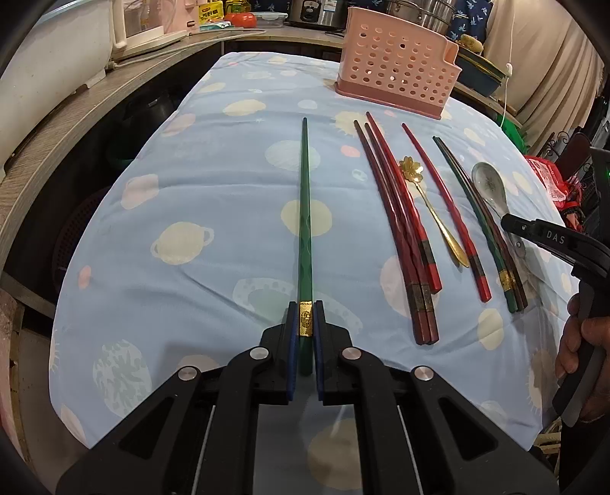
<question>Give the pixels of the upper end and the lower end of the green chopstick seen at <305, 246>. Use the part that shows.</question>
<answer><304, 117> and <305, 375></answer>
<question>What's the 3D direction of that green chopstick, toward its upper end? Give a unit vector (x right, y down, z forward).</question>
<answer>(0.00, -0.84, 0.55)</answer>
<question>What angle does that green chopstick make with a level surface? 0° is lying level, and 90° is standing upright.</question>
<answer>2°</answer>
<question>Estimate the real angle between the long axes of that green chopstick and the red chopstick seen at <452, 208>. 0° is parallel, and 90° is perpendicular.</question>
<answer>3°</answer>
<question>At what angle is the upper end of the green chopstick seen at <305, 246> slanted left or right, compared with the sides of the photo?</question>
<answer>0°</answer>
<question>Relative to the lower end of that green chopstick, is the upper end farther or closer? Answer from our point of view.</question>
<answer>Farther</answer>
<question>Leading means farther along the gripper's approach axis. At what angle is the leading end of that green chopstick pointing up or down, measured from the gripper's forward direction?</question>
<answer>41° up</answer>
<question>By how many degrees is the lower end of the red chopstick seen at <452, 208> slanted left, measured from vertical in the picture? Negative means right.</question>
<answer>-25</answer>
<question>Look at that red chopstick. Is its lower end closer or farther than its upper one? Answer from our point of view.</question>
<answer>Closer</answer>
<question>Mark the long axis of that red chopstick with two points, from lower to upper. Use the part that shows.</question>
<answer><487, 301> and <402, 123></answer>
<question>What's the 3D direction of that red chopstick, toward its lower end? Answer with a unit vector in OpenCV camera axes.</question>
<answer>(0.04, 0.86, -0.51)</answer>
